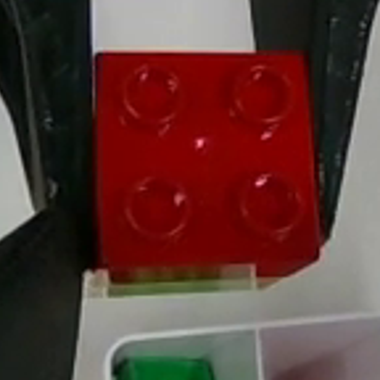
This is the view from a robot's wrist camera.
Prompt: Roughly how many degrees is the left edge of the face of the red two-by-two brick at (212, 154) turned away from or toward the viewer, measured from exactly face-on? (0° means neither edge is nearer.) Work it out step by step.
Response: Normal (right, down, forward): (0.14, -0.19, -0.97)
Result: 9° toward.

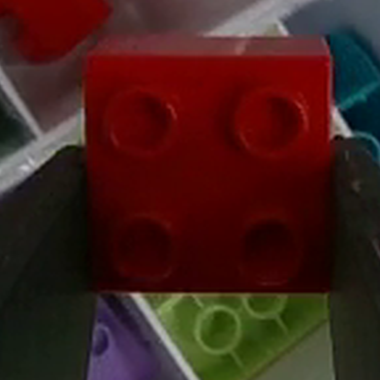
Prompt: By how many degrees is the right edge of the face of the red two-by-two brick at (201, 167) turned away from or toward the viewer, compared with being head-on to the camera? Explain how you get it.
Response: Normal (right, down, forward): (-0.07, 0.18, -0.98)
Result: 4° toward.

